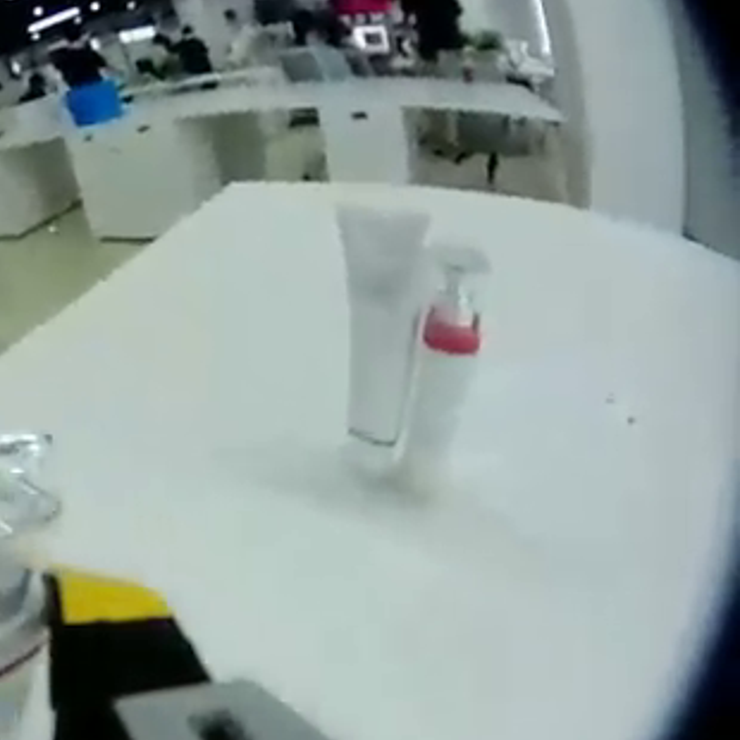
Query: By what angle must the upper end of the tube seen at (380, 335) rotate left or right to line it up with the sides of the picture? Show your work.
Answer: Ends: upper (374, 204); lower (369, 466)
Result: turn it 1 degree left
